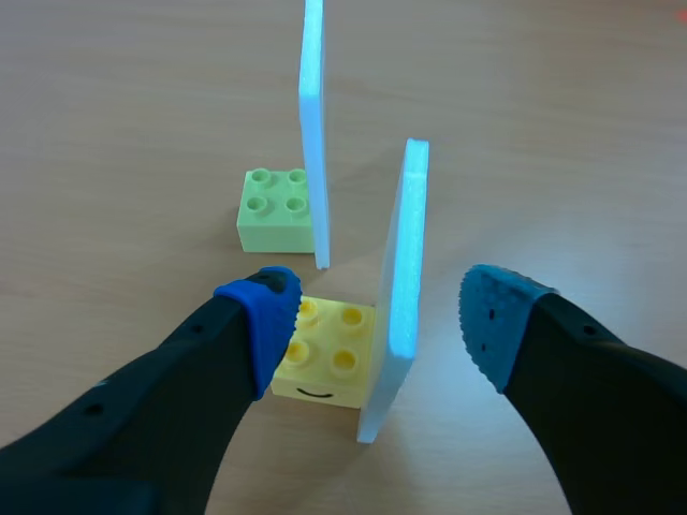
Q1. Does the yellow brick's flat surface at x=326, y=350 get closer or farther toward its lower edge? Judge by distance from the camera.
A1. Closer

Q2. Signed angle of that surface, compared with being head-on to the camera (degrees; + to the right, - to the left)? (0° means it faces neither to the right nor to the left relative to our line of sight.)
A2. -2

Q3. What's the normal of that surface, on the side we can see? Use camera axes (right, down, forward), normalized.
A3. (0.01, -0.52, -0.85)

